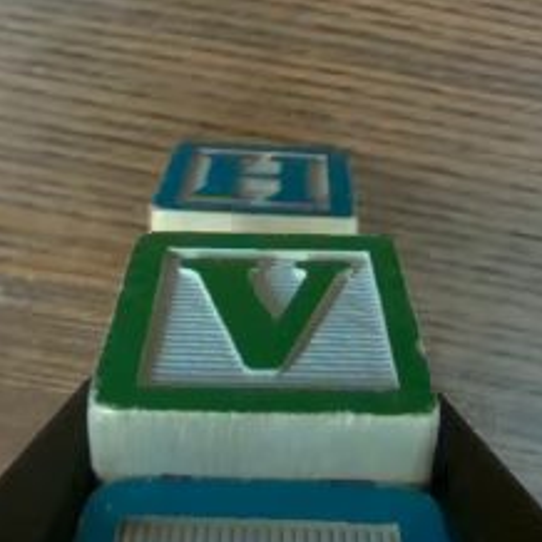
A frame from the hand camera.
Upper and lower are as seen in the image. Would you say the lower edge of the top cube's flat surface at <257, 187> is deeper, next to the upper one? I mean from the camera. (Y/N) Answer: N
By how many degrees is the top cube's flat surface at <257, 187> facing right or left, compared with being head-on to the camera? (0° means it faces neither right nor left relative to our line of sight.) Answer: Left by 4 deg
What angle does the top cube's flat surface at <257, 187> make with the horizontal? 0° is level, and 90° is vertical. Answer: 90 deg
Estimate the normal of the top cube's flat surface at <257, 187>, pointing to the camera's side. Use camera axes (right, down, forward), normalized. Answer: x=-0.02, y=-0.88, z=-0.47
